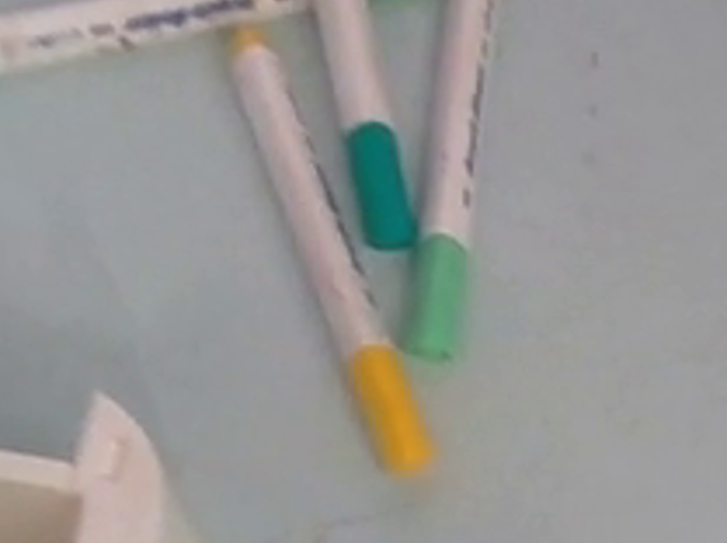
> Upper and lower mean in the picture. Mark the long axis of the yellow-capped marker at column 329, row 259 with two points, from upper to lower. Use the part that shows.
column 238, row 28 and column 413, row 471
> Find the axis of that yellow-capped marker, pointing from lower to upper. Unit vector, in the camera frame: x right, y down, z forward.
x=-0.31, y=-0.84, z=0.45
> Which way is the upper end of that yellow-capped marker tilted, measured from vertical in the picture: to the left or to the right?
to the left
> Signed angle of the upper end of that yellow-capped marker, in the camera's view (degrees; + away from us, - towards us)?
28
